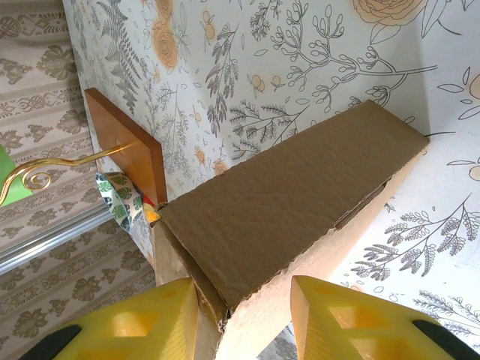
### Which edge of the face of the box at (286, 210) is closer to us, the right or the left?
left

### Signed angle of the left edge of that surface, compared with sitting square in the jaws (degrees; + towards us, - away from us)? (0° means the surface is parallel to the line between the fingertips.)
10

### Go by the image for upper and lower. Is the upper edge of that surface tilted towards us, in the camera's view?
nope

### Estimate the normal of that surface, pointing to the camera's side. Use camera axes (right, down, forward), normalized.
[0.16, -0.65, -0.74]

